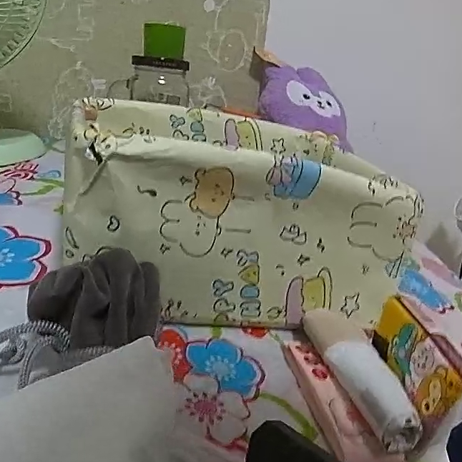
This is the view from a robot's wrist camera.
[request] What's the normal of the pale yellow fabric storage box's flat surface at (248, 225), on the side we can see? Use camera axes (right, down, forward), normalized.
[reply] x=0.33, y=0.42, z=-0.85
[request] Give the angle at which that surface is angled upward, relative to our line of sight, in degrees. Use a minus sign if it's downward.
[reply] -26
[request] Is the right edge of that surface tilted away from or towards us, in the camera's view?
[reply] away
